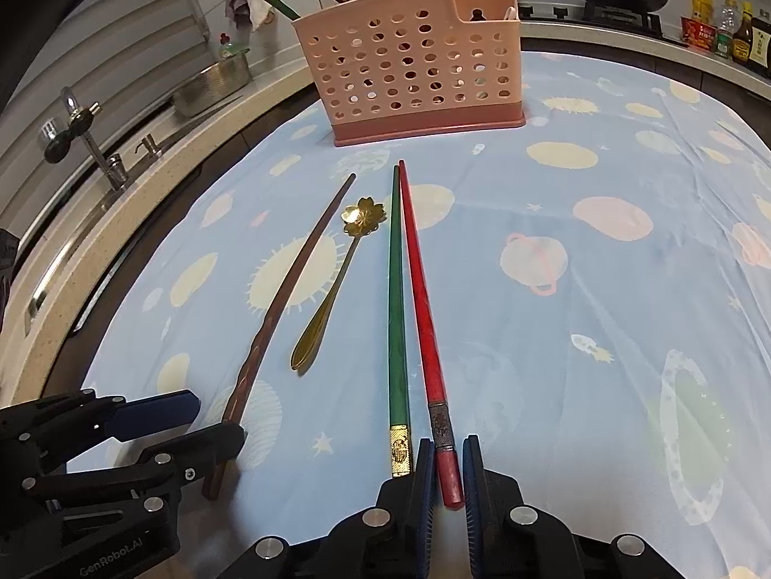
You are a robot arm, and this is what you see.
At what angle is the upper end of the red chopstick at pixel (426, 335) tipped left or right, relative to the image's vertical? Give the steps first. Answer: Ends: upper (401, 160); lower (455, 510)
Result: Left by 9°.
